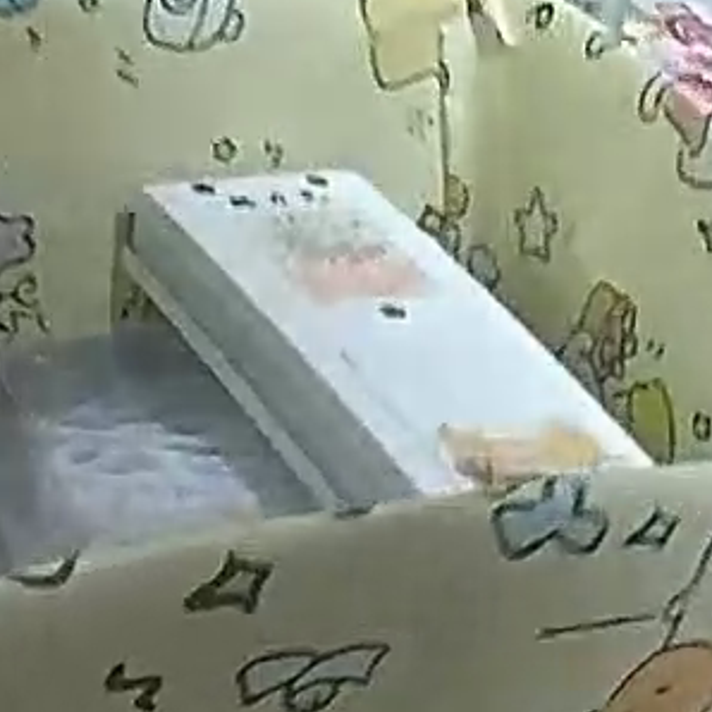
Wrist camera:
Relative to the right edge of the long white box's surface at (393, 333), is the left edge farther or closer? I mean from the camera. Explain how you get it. Normal (right, down, forward): x=0.21, y=-0.82, z=-0.54
Result: closer
